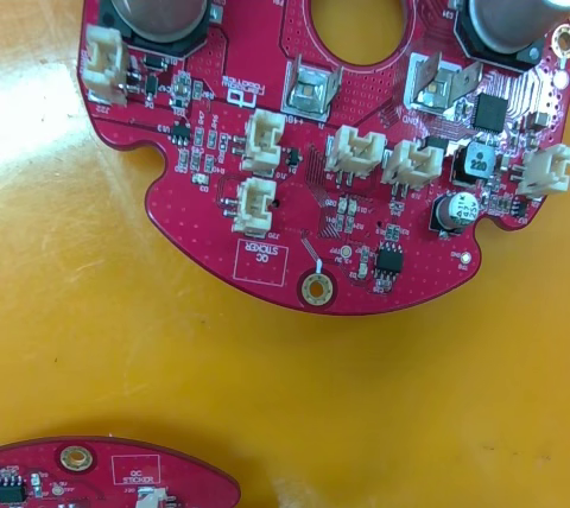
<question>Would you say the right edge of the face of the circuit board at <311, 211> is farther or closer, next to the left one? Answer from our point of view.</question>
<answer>Farther.</answer>
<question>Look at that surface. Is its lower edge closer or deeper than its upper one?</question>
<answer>Closer.</answer>
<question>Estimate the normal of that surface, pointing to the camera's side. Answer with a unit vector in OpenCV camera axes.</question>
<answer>x=0.20, y=-0.09, z=-0.98</answer>
